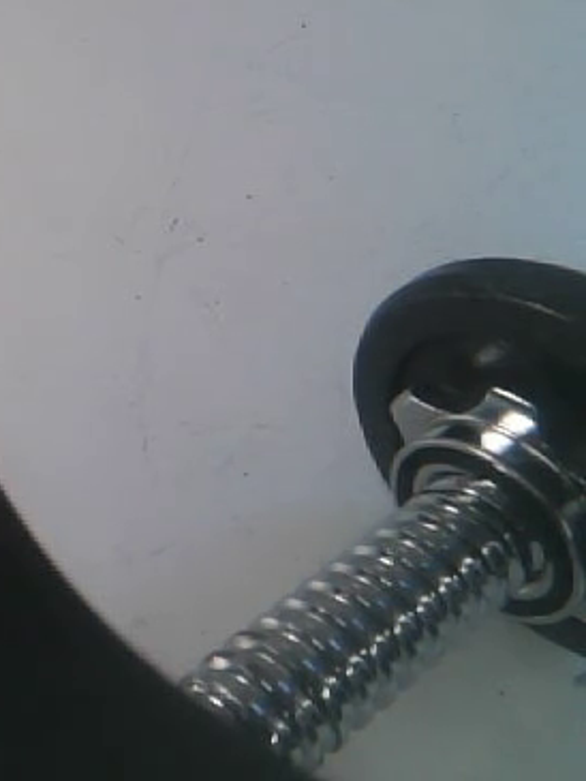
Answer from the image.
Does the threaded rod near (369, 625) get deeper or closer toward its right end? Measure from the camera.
deeper
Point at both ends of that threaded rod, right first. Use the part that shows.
(511, 500) and (231, 747)
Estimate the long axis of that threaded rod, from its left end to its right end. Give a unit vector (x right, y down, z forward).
(0.64, -0.49, 0.59)
